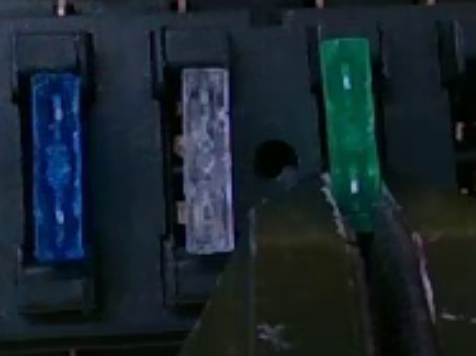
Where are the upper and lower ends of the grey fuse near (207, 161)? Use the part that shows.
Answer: (205, 67) and (208, 255)
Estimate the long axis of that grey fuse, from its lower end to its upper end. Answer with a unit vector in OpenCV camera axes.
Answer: (-0.02, -0.99, 0.14)
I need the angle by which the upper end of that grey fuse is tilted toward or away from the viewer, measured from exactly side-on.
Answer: Away from the viewer by 9°
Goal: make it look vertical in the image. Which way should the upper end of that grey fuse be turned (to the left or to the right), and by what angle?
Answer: Turn it to the right by 1°
